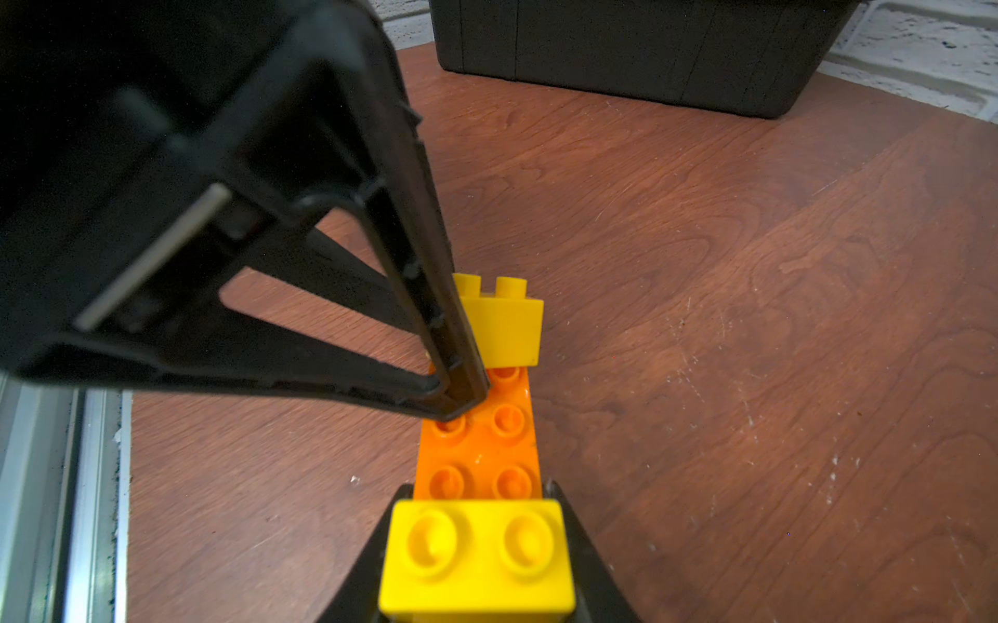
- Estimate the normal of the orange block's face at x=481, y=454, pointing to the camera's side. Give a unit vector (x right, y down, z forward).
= x=0.04, y=-0.69, z=-0.72
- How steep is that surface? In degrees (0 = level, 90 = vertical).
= 4°
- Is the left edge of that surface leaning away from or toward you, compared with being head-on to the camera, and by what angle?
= 0°
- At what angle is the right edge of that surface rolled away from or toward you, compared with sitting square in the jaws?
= 0°
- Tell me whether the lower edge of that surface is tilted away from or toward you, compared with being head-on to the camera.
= toward me
